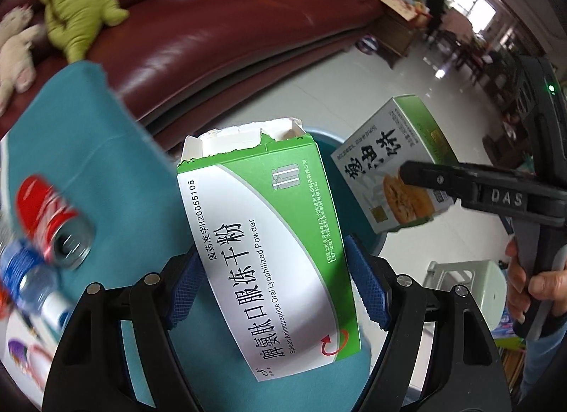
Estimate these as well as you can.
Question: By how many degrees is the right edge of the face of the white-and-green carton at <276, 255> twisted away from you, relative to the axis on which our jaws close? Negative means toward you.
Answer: 8

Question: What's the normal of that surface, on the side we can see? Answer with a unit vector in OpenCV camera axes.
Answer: x=0.18, y=0.03, z=-0.98

